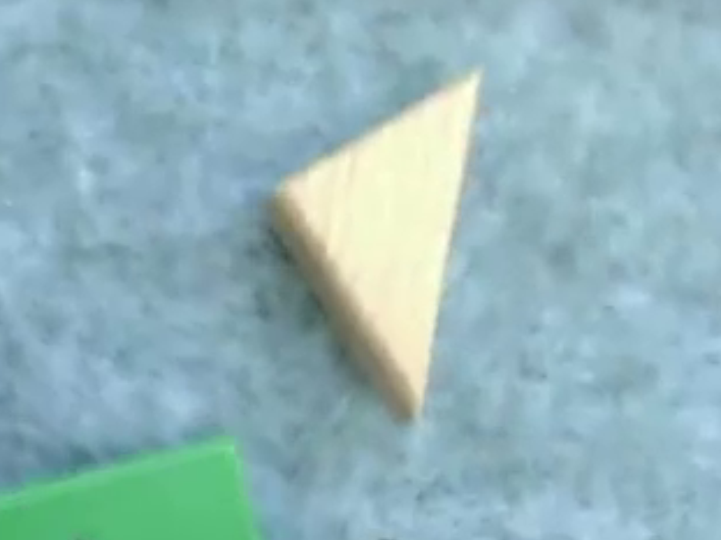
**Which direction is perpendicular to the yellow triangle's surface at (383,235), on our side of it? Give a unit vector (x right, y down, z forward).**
[0.34, -0.23, -0.91]

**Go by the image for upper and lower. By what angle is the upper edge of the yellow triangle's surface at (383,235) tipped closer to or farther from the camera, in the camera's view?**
Farther by 16°

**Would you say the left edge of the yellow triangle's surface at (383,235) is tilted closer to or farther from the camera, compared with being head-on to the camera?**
Closer

